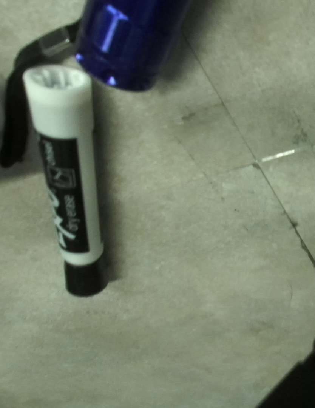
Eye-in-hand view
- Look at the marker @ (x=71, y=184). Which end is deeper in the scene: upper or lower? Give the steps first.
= Ends: lower (x=88, y=296); upper (x=52, y=64)
Axis, upper to lower (right, down, forward): [-0.01, 0.72, 0.69]
Result: lower
